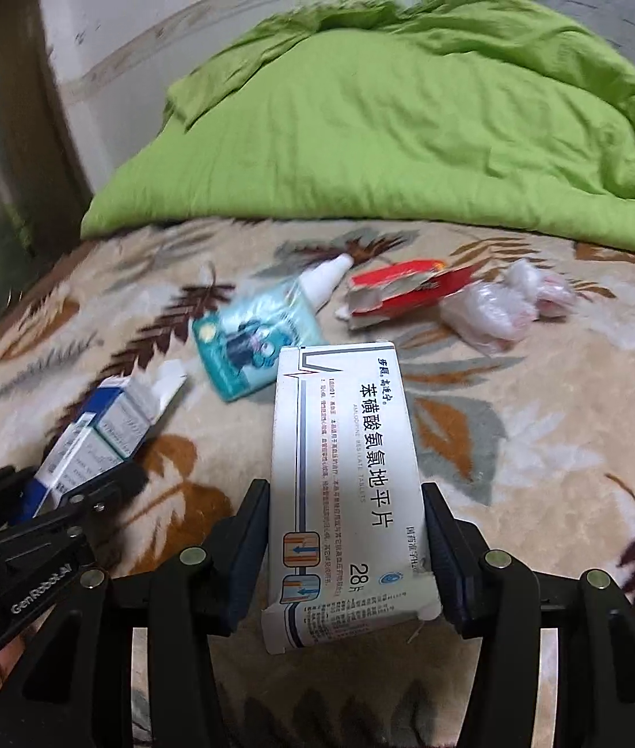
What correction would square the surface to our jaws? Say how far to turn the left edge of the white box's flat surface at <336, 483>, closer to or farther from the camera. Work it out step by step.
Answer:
Normal (right, down, forward): x=-0.14, y=-0.62, z=-0.77
Line between the fingertips: x=1.00, y=0.00, z=-0.07
Result: Turn it closer to the camera by 5°
